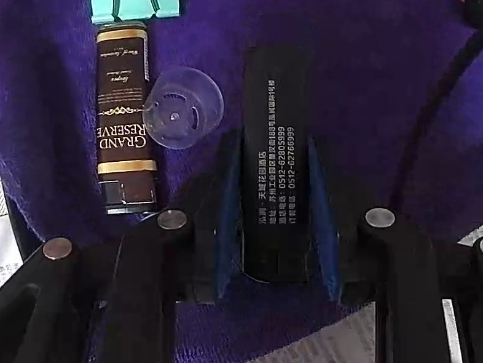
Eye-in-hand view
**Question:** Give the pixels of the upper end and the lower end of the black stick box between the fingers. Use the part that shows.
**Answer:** (273,44) and (276,284)

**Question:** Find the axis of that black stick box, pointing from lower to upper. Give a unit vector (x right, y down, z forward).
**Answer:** [0.01, -1.00, 0.10]

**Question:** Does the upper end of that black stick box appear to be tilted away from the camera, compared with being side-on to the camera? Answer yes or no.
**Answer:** Yes

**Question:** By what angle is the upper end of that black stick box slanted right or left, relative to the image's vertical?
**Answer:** Left by 1°

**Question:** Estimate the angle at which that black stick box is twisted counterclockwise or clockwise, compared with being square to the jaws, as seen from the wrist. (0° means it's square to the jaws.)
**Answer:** Counterclockwise by 1°

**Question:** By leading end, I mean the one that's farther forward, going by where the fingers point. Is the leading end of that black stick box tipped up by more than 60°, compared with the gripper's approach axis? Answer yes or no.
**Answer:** No

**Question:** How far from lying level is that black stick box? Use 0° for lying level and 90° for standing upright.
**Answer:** 0°

